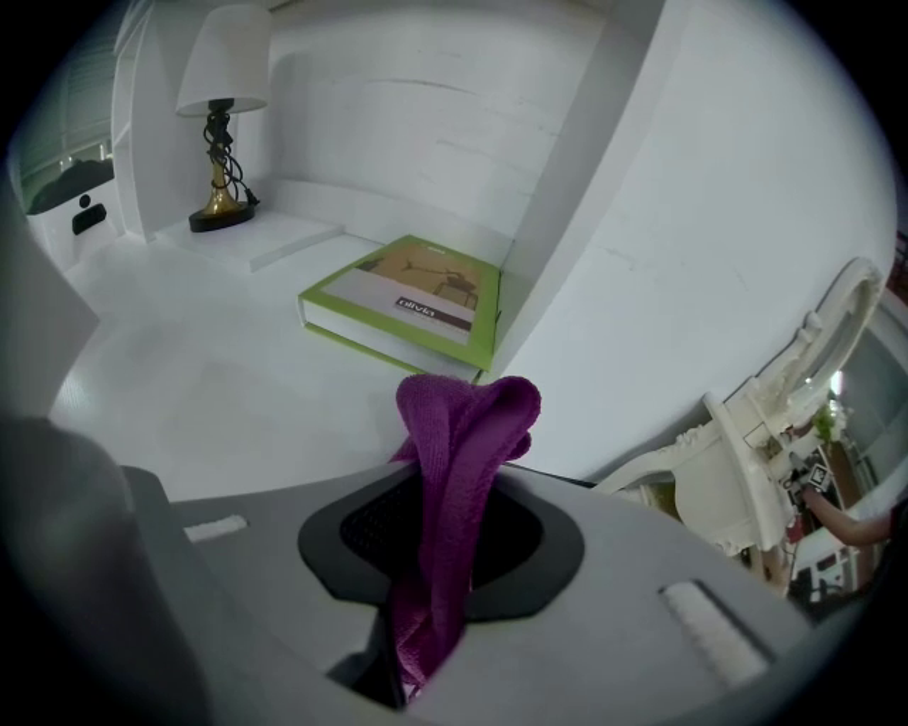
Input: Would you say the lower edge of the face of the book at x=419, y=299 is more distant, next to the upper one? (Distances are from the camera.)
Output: No
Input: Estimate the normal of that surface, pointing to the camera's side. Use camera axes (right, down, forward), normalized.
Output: [0.29, -0.65, -0.70]
